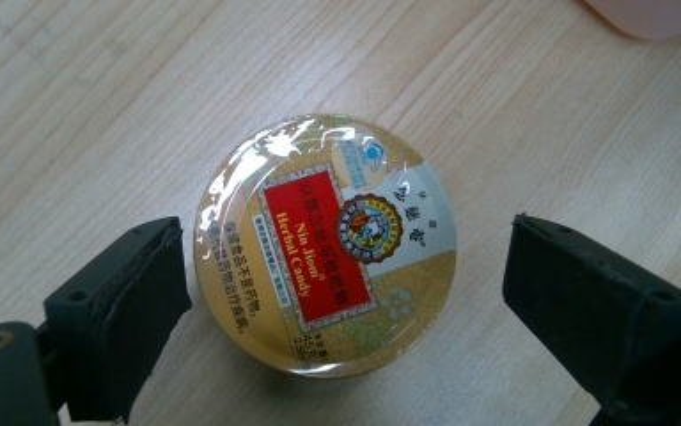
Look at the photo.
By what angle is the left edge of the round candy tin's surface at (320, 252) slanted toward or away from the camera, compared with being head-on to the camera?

7° toward the camera

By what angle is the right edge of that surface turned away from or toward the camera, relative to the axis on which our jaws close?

5° away from the camera

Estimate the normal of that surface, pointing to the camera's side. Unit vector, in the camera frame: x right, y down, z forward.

x=0.17, y=-0.10, z=-0.98

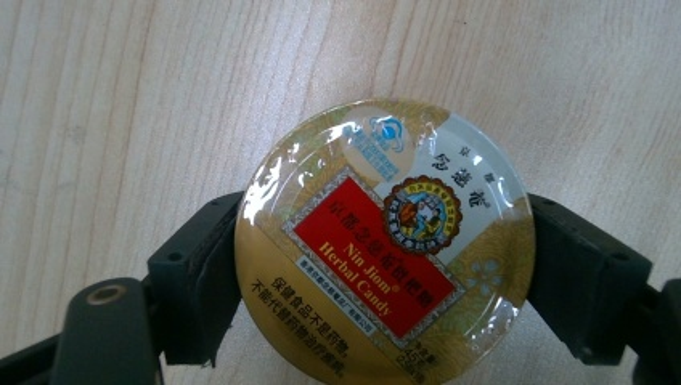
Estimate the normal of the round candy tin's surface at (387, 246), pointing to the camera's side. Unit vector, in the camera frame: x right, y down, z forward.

x=0.02, y=0.07, z=-1.00

